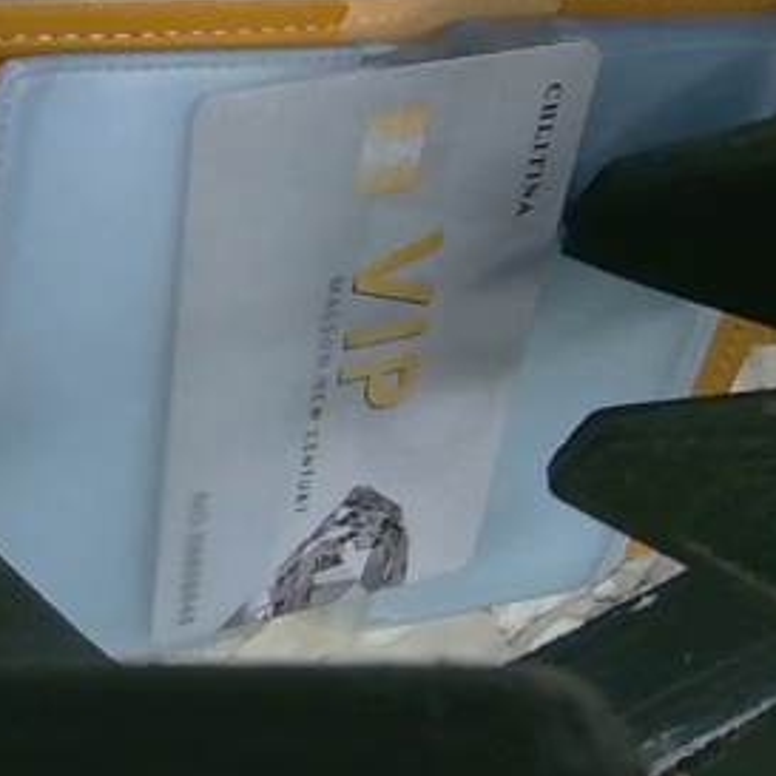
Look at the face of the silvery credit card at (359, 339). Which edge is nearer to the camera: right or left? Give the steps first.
Normal (right, down, forward): x=0.60, y=0.49, z=-0.64
Result: The left edge.

